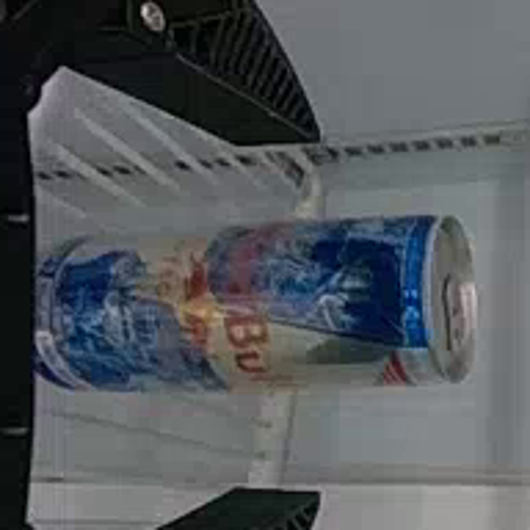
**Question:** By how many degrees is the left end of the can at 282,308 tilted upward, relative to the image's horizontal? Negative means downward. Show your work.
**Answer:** Ends: left 33,325; right 476,295
Result: -4

